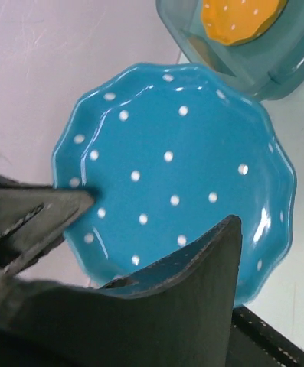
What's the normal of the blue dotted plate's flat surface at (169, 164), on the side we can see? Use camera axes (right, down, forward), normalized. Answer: x=-0.55, y=0.10, z=-0.83
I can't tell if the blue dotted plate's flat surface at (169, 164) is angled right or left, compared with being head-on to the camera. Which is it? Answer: left
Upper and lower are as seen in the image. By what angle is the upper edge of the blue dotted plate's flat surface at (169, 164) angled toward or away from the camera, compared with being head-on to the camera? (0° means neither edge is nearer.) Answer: toward by 3°
